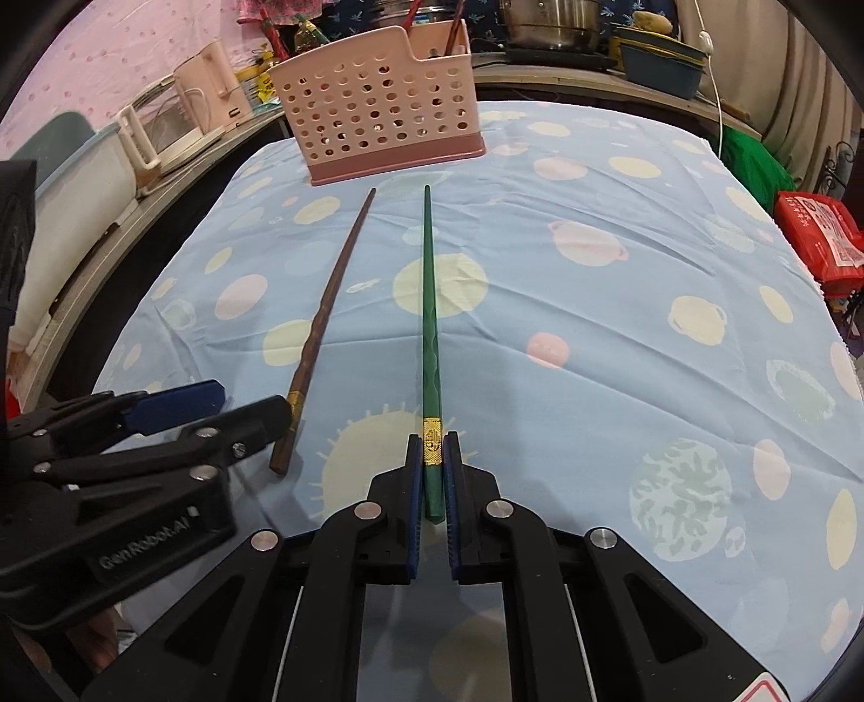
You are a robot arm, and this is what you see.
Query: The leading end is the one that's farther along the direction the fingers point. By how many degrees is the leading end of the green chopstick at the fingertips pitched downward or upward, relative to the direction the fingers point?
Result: Up by 39°.
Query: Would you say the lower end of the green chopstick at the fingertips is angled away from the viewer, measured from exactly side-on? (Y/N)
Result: N
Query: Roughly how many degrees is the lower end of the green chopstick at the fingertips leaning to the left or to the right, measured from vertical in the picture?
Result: Right by 1°.
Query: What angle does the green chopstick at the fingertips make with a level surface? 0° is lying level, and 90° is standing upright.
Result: 2°.
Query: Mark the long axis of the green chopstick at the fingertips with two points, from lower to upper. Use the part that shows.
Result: (434, 524) and (426, 185)
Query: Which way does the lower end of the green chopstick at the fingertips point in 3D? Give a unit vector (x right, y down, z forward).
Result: [0.02, 0.79, -0.61]
